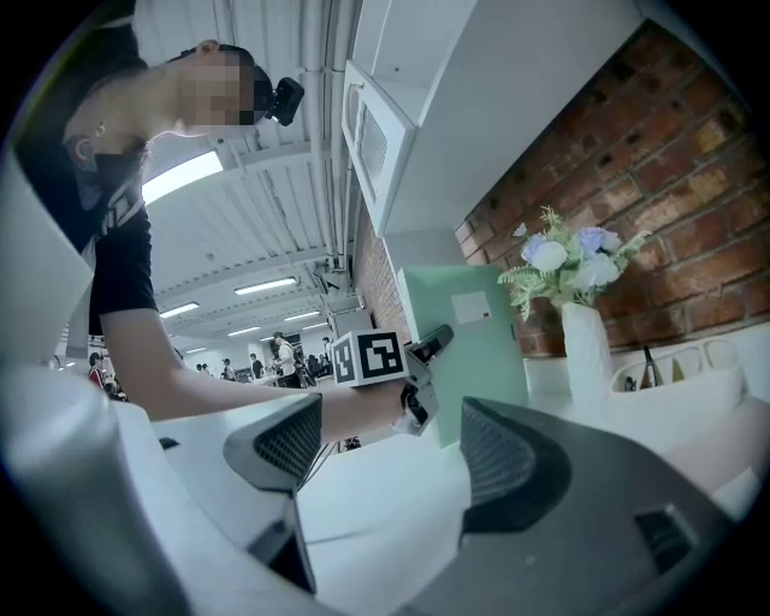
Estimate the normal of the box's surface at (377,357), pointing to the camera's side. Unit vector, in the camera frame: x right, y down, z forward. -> x=0.31, y=-0.40, z=-0.86
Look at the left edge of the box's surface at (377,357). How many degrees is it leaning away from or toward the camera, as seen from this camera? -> 16° toward the camera
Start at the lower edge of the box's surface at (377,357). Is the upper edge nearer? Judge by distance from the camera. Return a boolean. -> false
